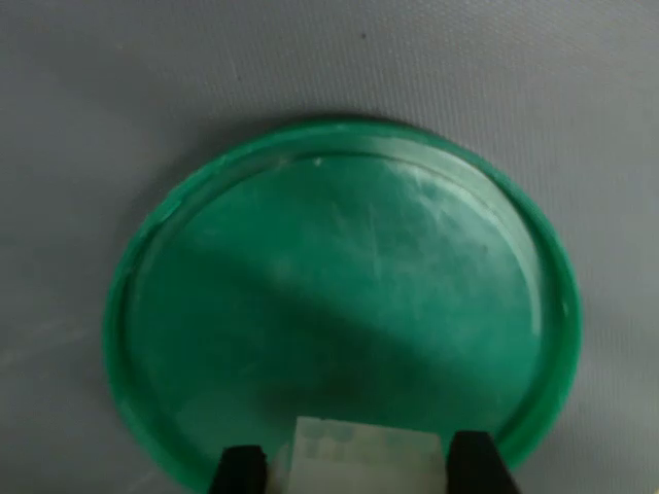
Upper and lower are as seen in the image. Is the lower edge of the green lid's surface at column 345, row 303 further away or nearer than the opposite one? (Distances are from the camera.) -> Further away.
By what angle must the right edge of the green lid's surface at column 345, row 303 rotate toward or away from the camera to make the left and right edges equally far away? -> Turn it 3° toward the camera.
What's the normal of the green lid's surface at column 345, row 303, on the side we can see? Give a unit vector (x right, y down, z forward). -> (0.02, 0.37, -0.93)
